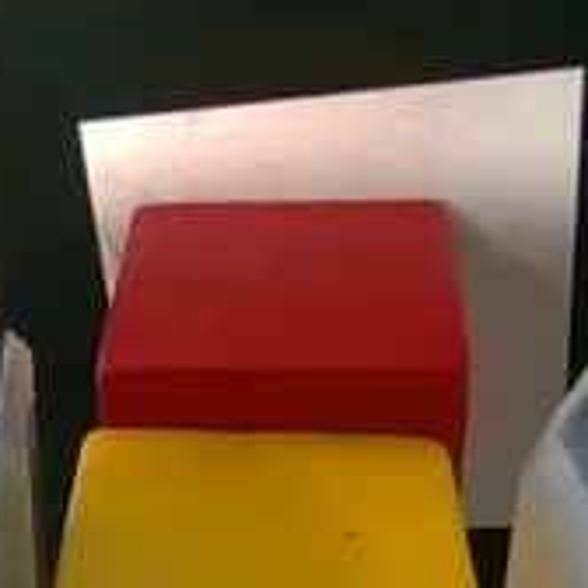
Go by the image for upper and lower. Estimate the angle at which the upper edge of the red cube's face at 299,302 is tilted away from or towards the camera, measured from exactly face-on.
Away by 59°
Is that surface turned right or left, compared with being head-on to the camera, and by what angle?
Right by 1°
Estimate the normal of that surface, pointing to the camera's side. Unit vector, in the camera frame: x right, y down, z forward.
(0.01, -0.86, -0.51)
